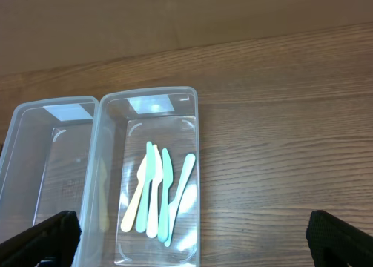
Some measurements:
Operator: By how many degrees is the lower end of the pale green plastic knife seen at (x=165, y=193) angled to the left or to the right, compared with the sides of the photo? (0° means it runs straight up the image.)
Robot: Left by 4°.
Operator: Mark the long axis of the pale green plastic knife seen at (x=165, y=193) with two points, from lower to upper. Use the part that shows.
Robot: (x=162, y=242) and (x=169, y=148)
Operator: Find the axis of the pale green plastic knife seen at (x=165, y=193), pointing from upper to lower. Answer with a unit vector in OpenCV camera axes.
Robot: [-0.05, 0.93, -0.36]
